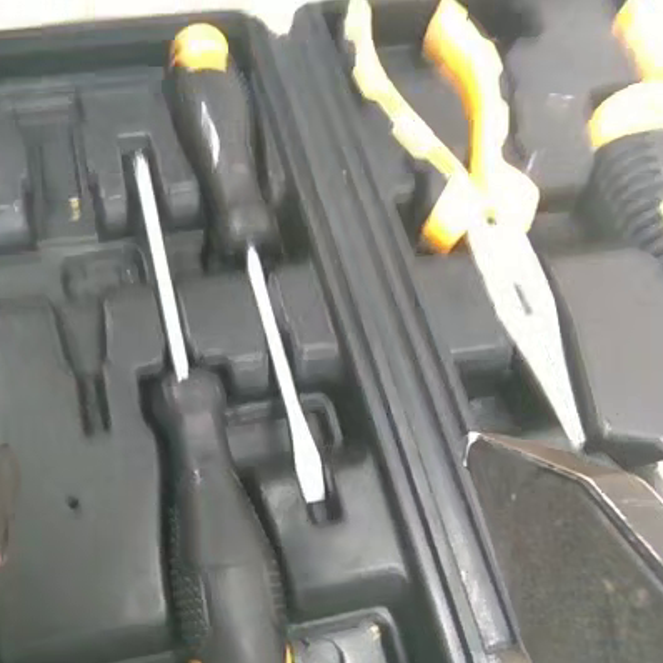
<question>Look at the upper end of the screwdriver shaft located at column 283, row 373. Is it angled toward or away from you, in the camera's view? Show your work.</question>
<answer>Ends: upper column 247, row 246; lower column 318, row 501
Axis, lower to upper (right, down, forward): (-0.28, -0.89, 0.37)
Result: away</answer>
